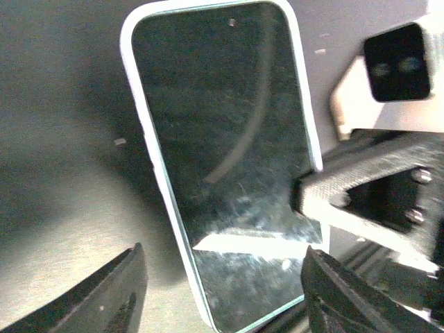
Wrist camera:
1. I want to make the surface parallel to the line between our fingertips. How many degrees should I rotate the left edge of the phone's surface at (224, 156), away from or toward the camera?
turn it away from the camera by 24 degrees
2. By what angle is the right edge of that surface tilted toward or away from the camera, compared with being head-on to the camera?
away by 24 degrees
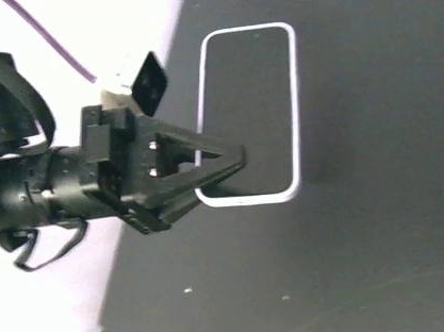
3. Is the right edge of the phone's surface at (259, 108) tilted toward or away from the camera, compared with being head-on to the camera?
toward
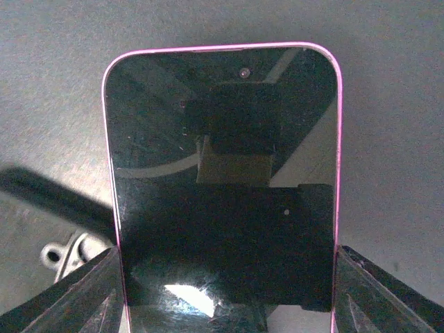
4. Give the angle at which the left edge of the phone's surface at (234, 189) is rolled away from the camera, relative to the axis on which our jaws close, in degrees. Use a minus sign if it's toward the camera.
2
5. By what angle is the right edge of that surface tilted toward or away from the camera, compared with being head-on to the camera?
0 degrees
